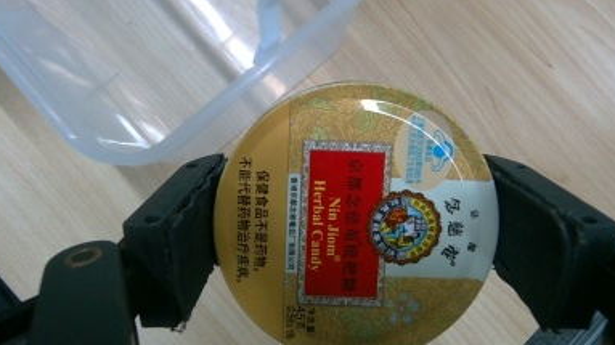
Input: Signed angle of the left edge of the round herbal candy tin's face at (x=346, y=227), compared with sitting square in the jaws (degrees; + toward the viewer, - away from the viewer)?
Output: -1
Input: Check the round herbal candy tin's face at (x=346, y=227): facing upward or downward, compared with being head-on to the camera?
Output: Downward.
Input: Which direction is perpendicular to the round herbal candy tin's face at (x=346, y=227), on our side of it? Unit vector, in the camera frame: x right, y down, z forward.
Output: (-0.05, 0.11, -0.99)
